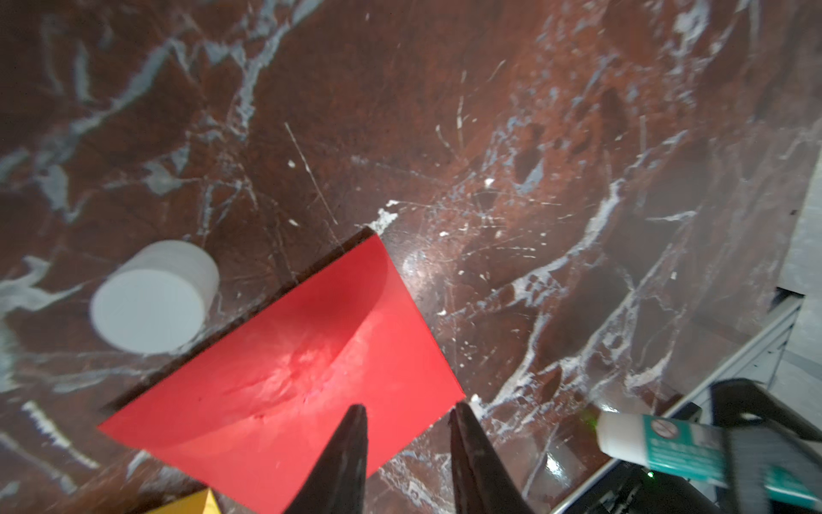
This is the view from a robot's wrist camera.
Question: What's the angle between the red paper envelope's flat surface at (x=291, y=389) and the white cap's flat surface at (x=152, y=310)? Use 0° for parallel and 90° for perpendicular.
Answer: 1 degree.

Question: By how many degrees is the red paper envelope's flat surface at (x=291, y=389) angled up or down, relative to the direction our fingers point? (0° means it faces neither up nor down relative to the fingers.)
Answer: Up by 4 degrees.

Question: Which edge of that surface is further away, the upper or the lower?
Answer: Lower.

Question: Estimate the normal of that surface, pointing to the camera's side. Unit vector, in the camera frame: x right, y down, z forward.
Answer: (0.40, 0.35, -0.85)

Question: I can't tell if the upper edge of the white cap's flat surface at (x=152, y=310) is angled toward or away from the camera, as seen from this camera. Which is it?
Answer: Toward.

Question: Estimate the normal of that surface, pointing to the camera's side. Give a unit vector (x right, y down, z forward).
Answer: (0.38, 0.35, -0.85)

